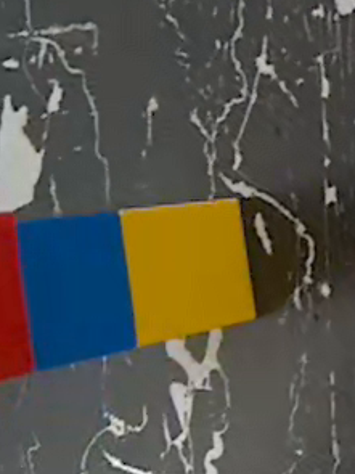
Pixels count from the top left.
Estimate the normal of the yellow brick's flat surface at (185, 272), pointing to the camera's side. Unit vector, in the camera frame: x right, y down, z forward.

x=0.65, y=-0.16, z=-0.75

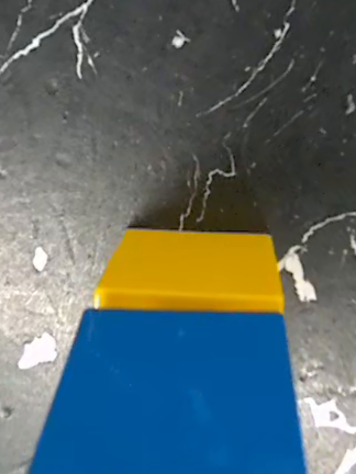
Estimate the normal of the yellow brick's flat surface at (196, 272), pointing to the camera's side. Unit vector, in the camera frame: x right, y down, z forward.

x=0.00, y=-0.94, z=-0.33

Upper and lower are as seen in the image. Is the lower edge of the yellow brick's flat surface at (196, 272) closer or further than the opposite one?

closer

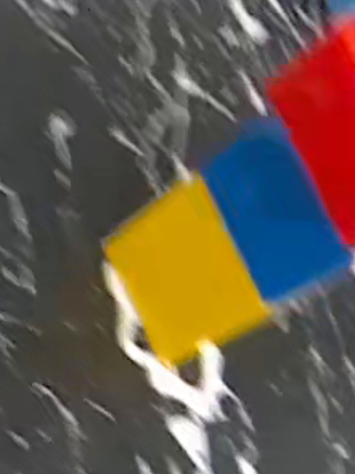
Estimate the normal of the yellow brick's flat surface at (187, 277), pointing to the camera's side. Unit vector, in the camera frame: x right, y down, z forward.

x=-0.68, y=0.30, z=-0.67

